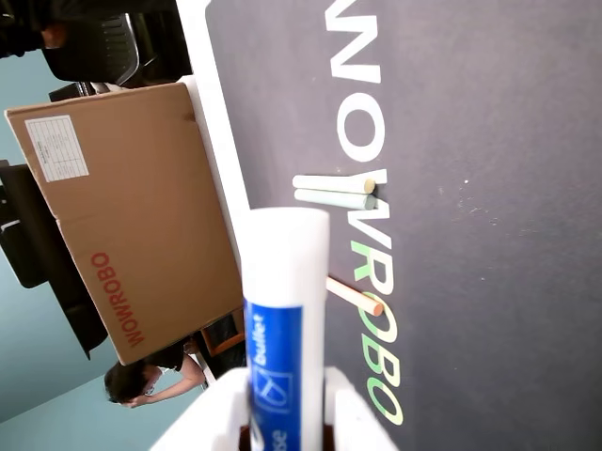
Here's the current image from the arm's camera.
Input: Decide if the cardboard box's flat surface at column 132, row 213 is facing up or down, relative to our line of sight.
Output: Down
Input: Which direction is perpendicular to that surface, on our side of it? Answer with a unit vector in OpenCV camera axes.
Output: x=0.54, y=0.24, z=-0.81
